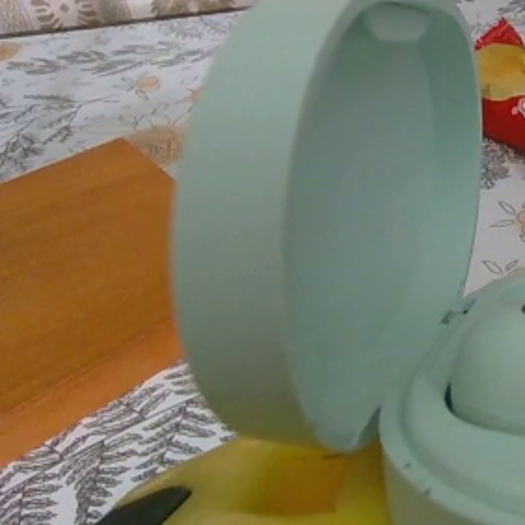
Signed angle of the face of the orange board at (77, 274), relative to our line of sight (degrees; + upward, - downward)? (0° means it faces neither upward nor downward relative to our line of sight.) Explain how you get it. Normal (right, down, forward): x=-0.21, y=-0.73, z=-0.65
Result: 50
